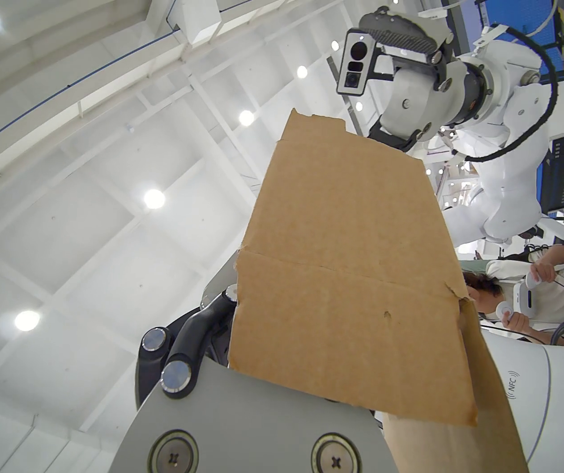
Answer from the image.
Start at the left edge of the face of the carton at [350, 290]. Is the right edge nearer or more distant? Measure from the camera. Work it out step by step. Normal (right, down, forward): x=0.12, y=-0.55, z=-0.82
Result: More distant
